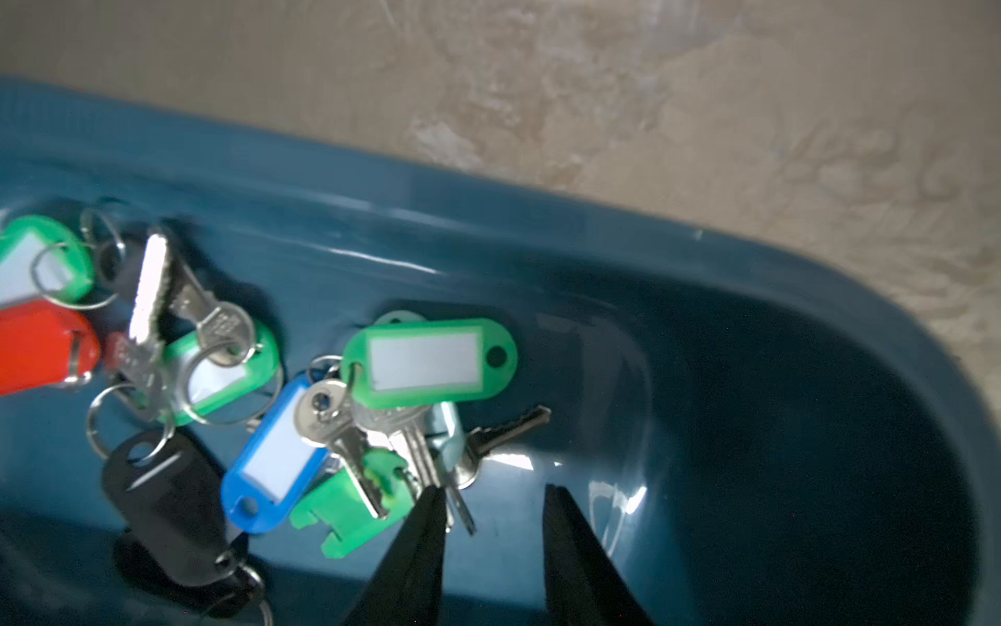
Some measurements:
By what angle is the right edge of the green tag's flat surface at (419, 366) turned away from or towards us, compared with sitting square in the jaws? away from us by 4°
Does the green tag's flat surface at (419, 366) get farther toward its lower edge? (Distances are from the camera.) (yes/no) yes
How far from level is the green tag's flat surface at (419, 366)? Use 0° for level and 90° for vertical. 5°
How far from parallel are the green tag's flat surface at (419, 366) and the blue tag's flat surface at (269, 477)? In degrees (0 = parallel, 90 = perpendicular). 4°
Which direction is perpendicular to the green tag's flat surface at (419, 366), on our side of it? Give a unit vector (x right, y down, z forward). (0.09, 0.15, -0.98)
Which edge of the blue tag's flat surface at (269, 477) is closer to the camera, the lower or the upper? the upper edge
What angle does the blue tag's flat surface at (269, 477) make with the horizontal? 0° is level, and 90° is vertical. 6°
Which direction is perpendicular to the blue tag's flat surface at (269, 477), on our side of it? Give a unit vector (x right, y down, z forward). (0.03, 0.11, -0.99)
